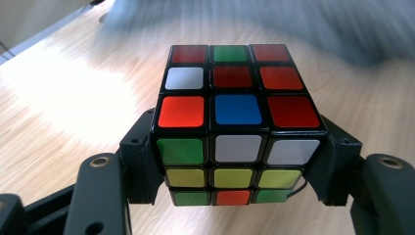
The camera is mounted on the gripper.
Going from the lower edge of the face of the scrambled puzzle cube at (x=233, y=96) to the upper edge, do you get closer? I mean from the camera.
No
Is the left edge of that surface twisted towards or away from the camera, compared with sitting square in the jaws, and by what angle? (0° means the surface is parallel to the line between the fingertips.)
Away from the camera by 1 deg
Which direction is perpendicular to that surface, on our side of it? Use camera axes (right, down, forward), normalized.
[-0.02, -0.62, -0.78]
